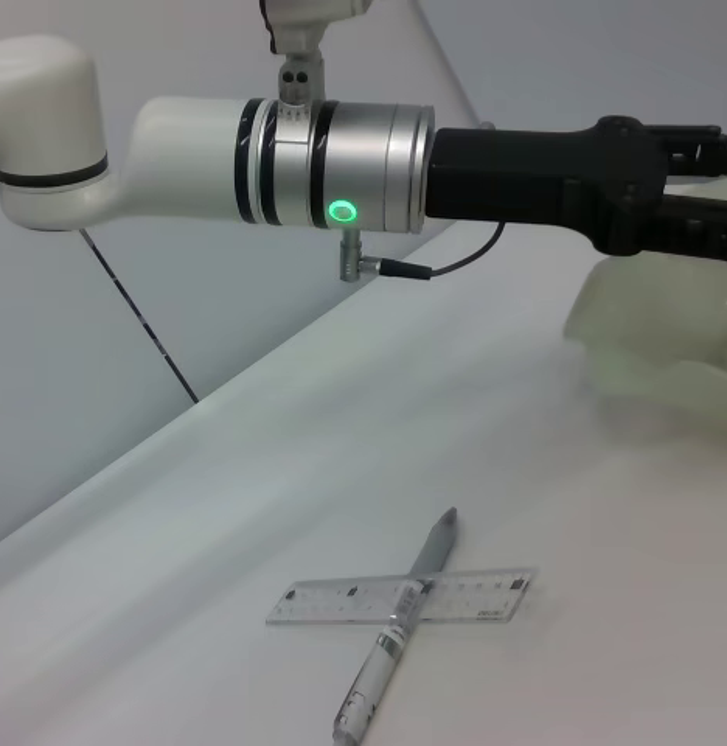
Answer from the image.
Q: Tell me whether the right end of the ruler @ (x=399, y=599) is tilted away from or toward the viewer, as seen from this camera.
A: toward
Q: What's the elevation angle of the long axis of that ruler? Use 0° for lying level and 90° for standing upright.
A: 3°
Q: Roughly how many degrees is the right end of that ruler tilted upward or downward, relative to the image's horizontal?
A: 3° up
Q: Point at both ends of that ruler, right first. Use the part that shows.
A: (x=538, y=593) and (x=266, y=605)
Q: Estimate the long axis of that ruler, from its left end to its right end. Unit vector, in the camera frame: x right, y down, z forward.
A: [0.73, -0.21, -0.65]
